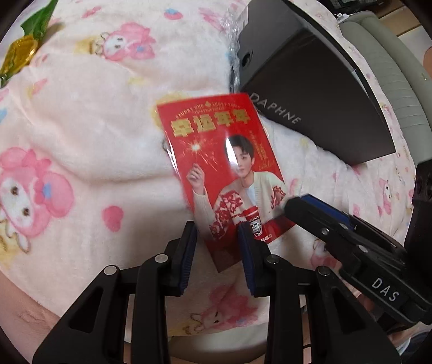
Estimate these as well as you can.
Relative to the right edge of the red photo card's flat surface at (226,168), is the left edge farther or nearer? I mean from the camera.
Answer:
Nearer
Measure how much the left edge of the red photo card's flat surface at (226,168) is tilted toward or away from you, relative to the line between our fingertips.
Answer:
Toward me by 20°
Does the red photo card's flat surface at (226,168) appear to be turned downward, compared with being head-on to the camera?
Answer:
Nope
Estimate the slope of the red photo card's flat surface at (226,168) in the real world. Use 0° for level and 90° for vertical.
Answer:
4°
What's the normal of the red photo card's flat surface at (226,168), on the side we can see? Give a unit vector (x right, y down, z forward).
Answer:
(0.36, -0.14, -0.92)
